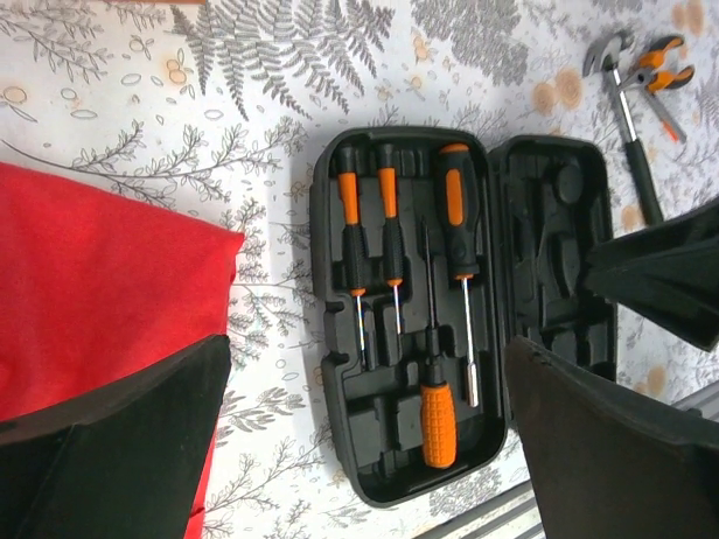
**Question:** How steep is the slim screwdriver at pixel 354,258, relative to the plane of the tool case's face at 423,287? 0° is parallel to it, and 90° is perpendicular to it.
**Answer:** 1°.

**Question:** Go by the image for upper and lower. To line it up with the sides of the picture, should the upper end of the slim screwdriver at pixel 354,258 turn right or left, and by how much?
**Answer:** Turn it right by 5°.

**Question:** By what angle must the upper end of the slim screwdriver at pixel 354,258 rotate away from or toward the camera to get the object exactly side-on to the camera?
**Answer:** Turn it away from the camera by 3°.

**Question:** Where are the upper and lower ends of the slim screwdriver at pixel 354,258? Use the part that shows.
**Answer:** 344,146 and 364,368

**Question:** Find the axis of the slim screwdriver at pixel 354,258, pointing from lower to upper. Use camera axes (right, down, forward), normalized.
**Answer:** [-0.09, -0.99, -0.07]

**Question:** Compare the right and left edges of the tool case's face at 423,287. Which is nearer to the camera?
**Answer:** Left.

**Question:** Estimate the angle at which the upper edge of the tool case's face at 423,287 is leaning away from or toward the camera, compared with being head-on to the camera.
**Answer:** Toward by 3°.

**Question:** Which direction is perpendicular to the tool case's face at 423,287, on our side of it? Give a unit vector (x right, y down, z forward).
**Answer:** [0.52, 0.00, -0.86]

